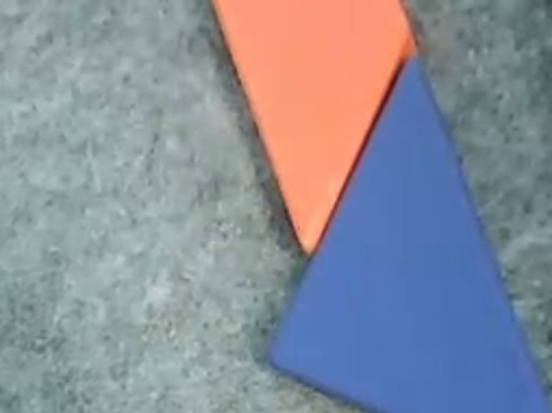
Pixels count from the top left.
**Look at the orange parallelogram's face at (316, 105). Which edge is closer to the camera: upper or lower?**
lower

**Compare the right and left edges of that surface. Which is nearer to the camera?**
right

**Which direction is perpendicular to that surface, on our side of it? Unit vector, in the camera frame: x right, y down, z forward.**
x=-0.36, y=-0.35, z=-0.86

